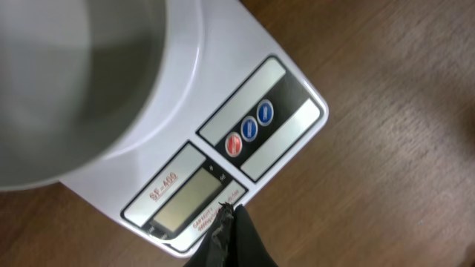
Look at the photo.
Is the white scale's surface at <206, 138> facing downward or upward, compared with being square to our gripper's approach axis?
Upward
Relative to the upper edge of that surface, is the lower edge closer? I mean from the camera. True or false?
False
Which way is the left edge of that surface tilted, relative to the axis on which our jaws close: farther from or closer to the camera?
Closer to the camera
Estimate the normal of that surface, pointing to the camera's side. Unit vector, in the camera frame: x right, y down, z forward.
[0.17, 0.26, -0.95]
